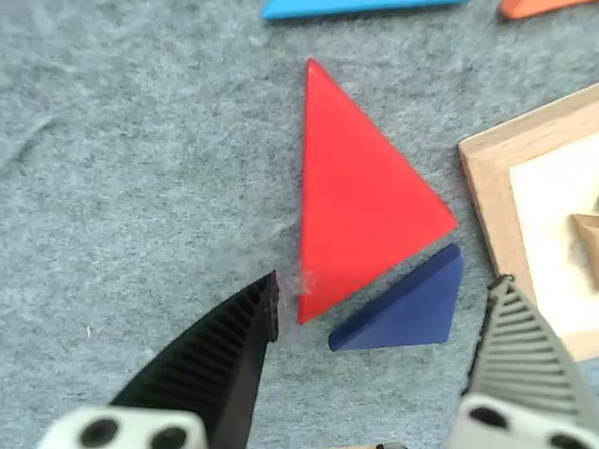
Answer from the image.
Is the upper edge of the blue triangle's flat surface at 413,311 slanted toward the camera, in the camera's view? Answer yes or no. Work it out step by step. Normal (right, down, forward): (0.03, 0.60, -0.80)
Result: yes
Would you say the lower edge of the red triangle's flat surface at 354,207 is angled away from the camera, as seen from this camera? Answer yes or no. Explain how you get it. Normal (right, down, forward): (0.02, 0.61, -0.79)
Result: yes
